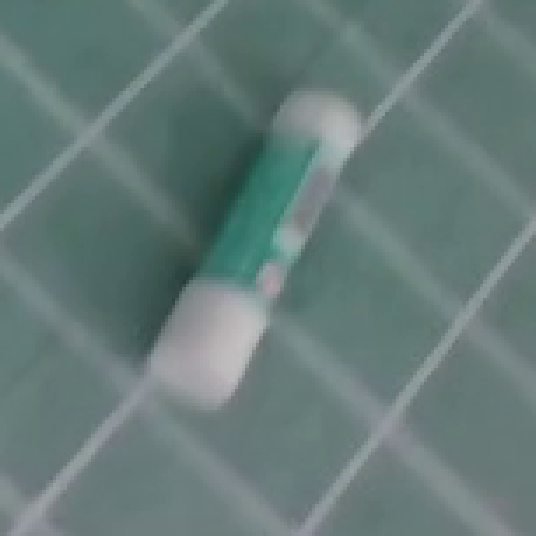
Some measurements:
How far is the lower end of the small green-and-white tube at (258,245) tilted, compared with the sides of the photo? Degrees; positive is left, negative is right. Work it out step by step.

Ends: lower (180,397); upper (335,95)
Result: 27

